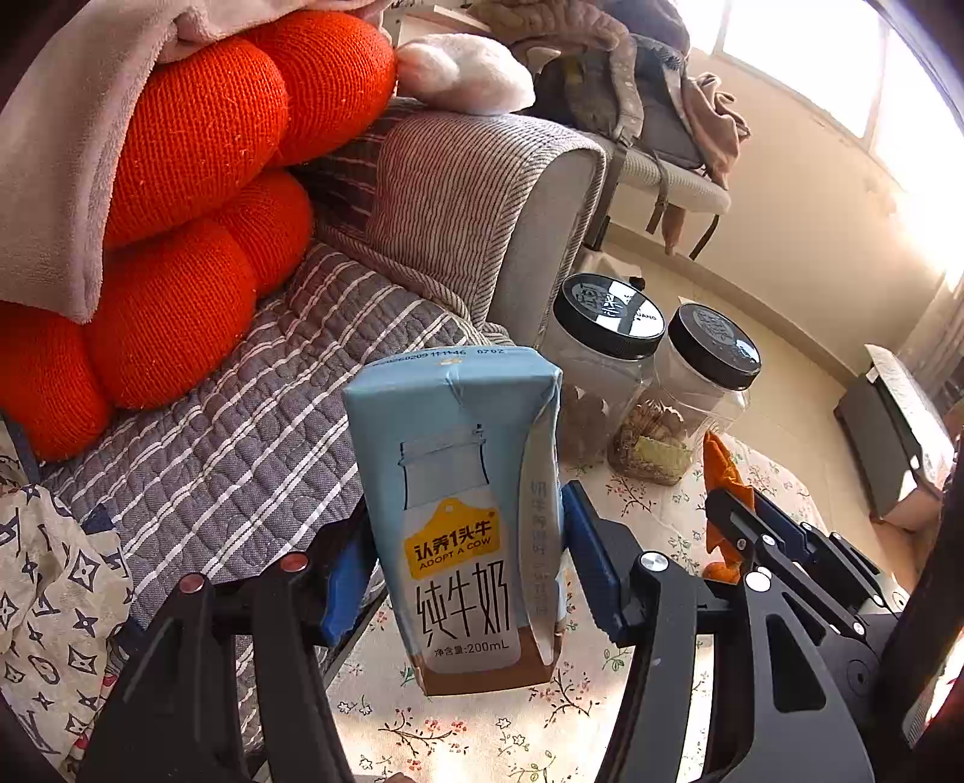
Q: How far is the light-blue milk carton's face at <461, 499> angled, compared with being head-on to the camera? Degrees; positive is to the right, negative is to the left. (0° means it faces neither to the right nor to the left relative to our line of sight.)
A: 4
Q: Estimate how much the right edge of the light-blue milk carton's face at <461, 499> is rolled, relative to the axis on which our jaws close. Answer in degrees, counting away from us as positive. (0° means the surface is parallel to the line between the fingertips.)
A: 5
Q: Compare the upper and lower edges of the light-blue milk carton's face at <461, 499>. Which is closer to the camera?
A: upper
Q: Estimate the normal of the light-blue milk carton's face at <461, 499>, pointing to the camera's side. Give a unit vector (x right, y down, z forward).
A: [0.12, 0.19, -0.97]
